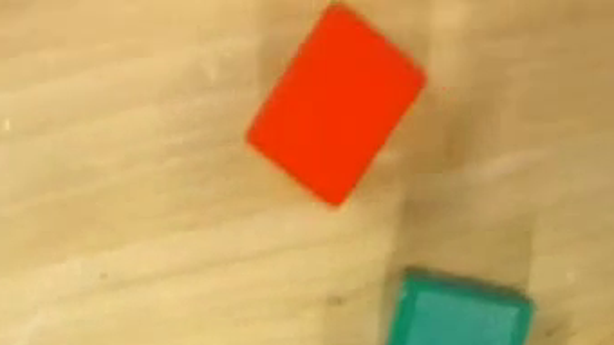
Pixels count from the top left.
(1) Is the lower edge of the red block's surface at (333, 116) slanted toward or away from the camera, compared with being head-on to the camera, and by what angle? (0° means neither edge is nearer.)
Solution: 2 degrees away from the camera
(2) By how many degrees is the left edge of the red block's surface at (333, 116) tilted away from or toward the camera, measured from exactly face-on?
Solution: 5 degrees away from the camera
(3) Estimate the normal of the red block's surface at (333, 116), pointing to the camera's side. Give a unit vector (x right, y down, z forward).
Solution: [-0.10, 0.07, -0.99]
